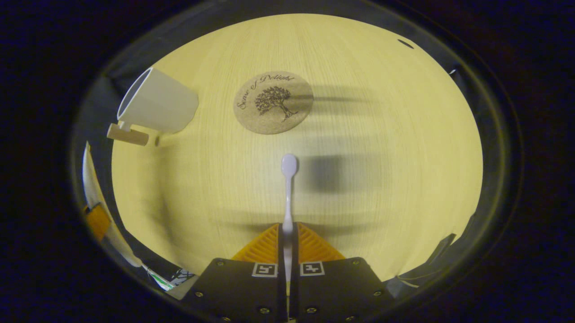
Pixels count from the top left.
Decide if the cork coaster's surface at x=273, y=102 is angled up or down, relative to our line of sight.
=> up
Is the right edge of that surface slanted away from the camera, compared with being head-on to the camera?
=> no
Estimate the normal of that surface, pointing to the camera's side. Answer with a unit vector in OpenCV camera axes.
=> x=-0.15, y=-0.11, z=-0.98
